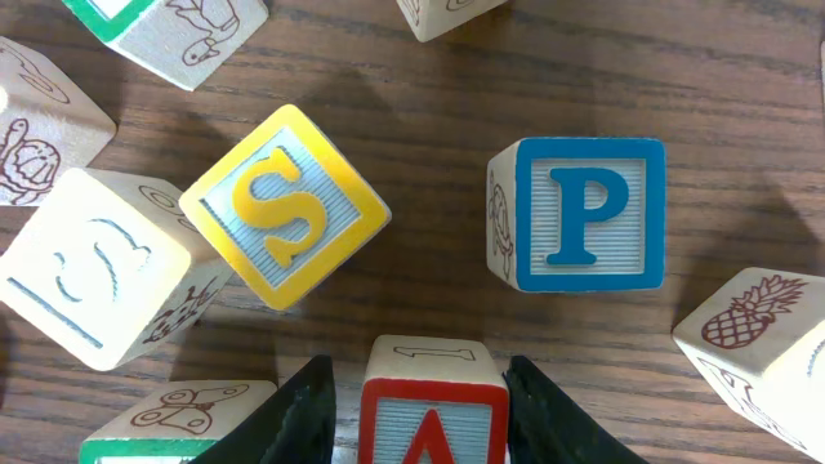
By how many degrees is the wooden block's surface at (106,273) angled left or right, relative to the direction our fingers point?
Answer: 0 degrees
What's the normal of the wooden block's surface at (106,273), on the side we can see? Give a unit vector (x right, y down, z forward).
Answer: (-0.01, 0.07, -1.00)
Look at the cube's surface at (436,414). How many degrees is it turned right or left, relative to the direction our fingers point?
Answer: 1 degree left
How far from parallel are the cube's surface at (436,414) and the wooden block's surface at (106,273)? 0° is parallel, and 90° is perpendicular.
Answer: 4 degrees
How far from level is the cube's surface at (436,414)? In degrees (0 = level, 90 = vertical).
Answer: 3 degrees
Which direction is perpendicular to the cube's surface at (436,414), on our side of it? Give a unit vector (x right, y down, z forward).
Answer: (-0.02, -0.01, -1.00)
